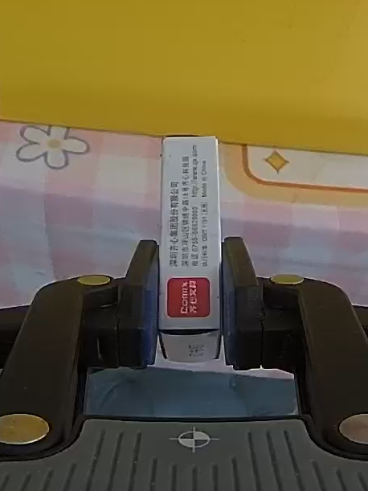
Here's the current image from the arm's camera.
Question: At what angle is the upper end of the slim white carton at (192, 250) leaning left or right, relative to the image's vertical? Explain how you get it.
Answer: Ends: upper (193, 136); lower (192, 362)
Result: 0°

